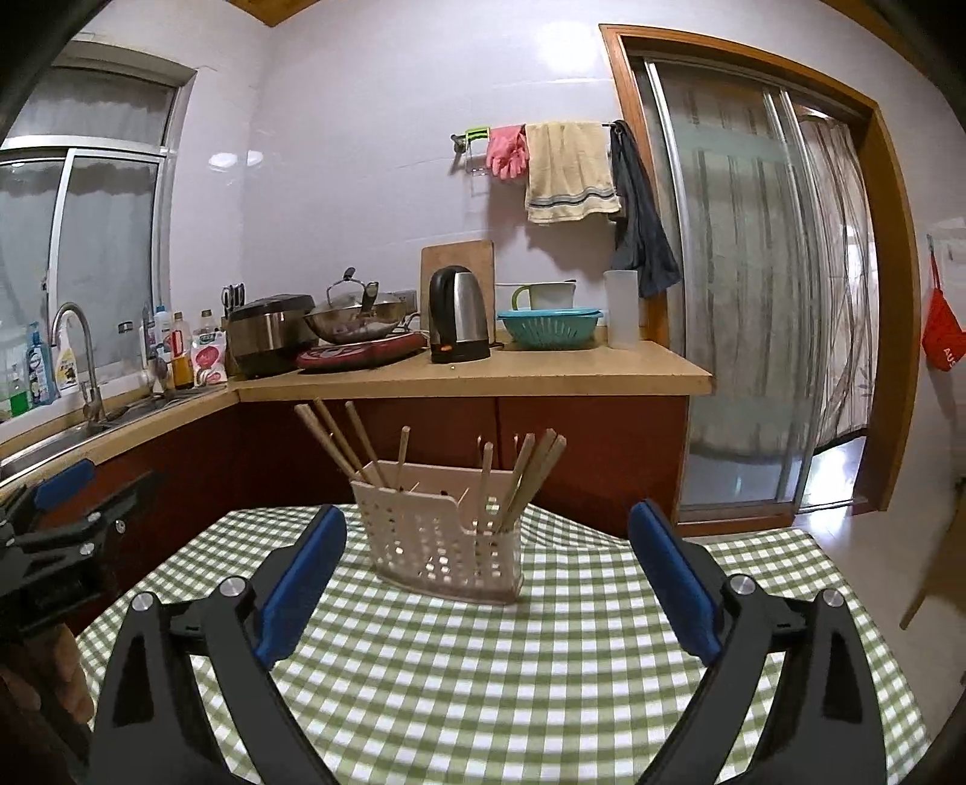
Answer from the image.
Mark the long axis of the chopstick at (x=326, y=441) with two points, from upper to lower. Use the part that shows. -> (x=298, y=403) and (x=354, y=479)
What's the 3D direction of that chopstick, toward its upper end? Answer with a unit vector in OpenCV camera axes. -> (-0.43, -0.81, -0.40)
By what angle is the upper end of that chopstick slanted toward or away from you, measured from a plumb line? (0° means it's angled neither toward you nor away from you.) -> 0°
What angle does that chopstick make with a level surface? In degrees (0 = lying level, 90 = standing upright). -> 66°
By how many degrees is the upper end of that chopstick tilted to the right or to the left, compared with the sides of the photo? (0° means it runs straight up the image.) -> to the left by 36°
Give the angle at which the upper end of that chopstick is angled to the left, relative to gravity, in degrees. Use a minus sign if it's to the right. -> 24
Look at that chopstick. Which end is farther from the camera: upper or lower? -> the lower end
